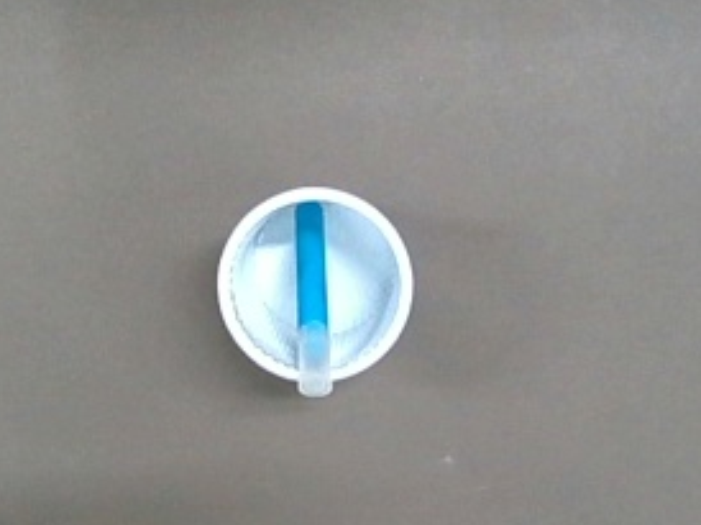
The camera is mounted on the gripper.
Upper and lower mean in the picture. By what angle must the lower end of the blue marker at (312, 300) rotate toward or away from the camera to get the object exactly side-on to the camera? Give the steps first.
Ends: lower (315, 395); upper (309, 203)
Axis, upper to lower (right, down, forward): (0.04, 0.89, -0.46)
Result: Turn it 26° away from the camera.
